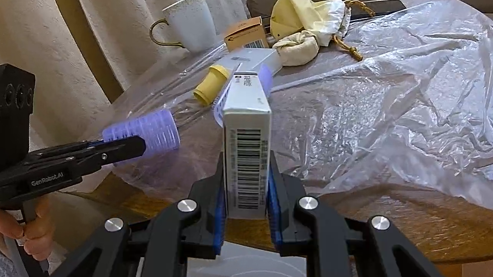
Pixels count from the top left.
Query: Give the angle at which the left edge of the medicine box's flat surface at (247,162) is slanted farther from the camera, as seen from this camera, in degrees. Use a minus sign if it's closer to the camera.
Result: 4
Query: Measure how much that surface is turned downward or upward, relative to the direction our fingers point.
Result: 1° down
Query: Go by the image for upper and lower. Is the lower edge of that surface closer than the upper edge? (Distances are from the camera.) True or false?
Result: False
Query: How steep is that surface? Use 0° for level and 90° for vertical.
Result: 72°
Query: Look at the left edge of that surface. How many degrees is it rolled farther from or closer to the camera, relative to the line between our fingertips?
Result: 3° farther
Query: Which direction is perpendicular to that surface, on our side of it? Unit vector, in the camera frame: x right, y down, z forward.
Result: [-0.06, 0.41, -0.91]
